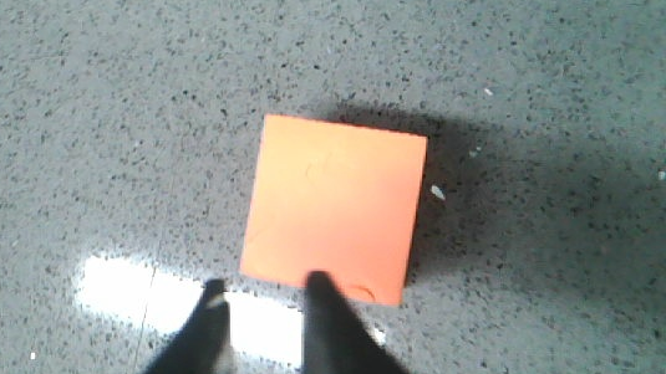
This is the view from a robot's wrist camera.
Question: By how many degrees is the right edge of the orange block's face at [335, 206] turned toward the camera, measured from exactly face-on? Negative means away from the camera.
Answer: 7

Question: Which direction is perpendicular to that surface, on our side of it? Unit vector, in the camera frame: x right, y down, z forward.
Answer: [-0.12, -0.03, -0.99]

